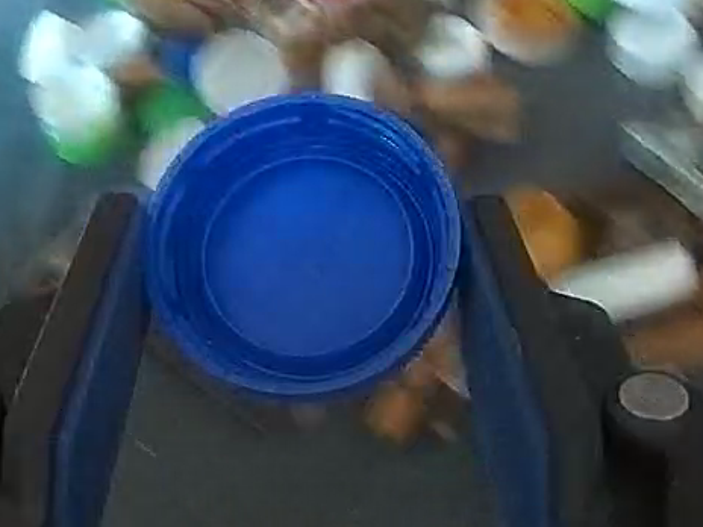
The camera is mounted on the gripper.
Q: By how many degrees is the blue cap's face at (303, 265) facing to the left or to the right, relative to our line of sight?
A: left by 8°
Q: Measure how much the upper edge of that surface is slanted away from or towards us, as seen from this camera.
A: away by 17°
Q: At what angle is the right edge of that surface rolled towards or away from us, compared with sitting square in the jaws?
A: towards by 8°
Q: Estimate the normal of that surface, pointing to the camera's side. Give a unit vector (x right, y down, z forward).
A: x=-0.08, y=-0.30, z=-0.95
